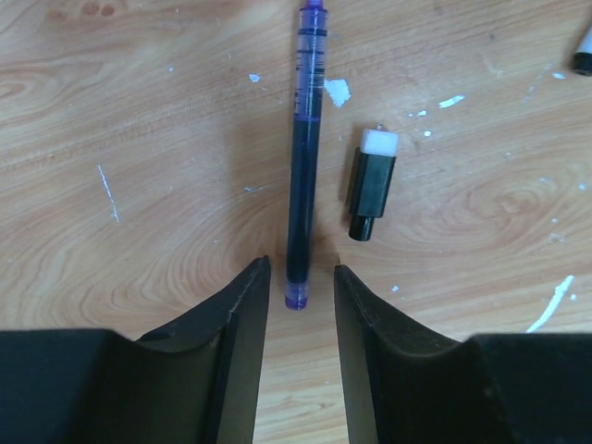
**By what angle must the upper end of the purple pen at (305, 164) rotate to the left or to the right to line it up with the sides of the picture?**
Turn it to the left by 4°.

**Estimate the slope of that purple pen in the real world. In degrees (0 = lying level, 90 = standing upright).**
0°.

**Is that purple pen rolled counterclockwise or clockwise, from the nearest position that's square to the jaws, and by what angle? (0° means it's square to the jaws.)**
Clockwise by 3°.

